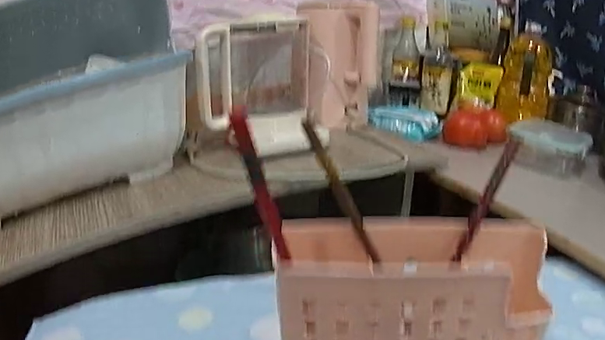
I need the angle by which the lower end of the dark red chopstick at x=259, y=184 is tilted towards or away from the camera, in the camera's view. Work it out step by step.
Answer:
Ends: lower x=285, y=261; upper x=234, y=107
Axis, upper to lower (right, down, forward): x=0.20, y=0.81, z=0.56
Result: away from the camera by 35 deg
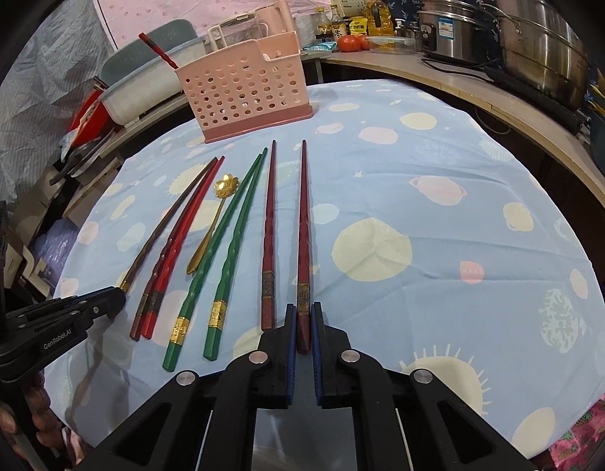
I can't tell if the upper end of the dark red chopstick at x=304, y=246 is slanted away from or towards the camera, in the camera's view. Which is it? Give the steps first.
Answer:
Ends: upper x=304, y=140; lower x=303, y=353
Axis, lower to upper (right, down, forward): x=0.01, y=-0.73, z=0.68
Result: away from the camera
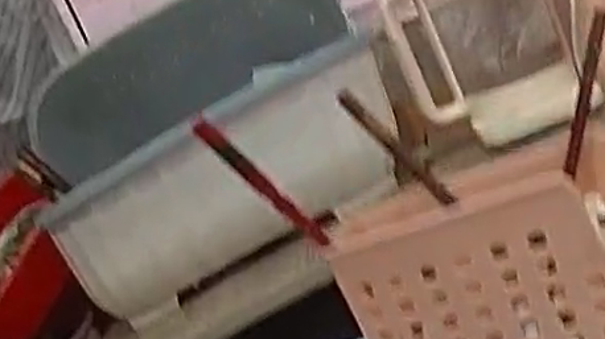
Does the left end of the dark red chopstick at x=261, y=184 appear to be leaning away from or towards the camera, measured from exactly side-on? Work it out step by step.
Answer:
Ends: left x=194, y=121; right x=328, y=246
Axis, right to left (right, down, forward): x=-0.70, y=-0.68, z=-0.21
Result: towards the camera
